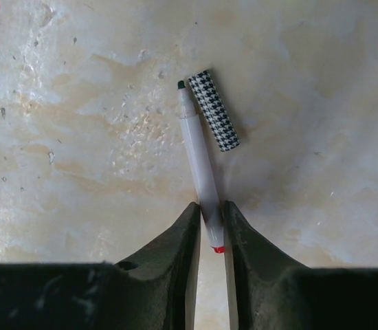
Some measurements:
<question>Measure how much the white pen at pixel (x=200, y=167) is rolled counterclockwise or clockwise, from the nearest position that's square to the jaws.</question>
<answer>13° CCW</answer>
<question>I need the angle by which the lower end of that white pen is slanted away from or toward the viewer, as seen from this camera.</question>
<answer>20° away</answer>
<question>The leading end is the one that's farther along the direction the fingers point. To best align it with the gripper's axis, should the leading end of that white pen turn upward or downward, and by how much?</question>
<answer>turn it 60° down</answer>
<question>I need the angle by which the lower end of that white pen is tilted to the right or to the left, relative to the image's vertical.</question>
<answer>13° right</answer>
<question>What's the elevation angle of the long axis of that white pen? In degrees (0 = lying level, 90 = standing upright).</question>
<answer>1°</answer>
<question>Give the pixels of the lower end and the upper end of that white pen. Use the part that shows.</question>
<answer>(x=220, y=253) and (x=180, y=80)</answer>
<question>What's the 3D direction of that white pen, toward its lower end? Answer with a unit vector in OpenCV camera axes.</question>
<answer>[0.22, 0.93, 0.30]</answer>
